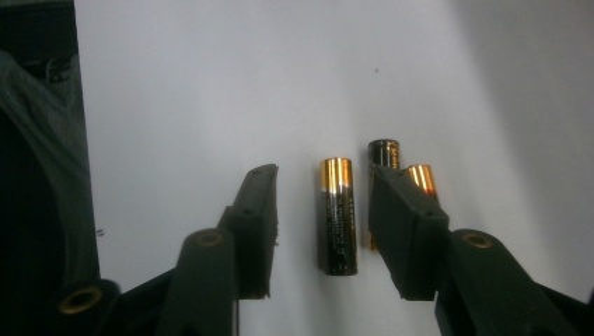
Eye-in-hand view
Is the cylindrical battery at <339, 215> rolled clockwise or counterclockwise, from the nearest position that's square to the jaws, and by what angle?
CCW by 2°
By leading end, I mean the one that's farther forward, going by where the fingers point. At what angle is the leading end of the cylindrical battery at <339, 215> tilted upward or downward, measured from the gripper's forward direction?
Up by 60°
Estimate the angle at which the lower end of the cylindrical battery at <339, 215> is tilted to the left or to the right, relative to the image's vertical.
Right by 3°
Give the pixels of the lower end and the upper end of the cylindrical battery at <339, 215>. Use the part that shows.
<342, 275> and <335, 158>
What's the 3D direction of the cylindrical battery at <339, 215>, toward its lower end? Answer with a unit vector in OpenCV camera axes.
(0.03, 0.98, -0.20)
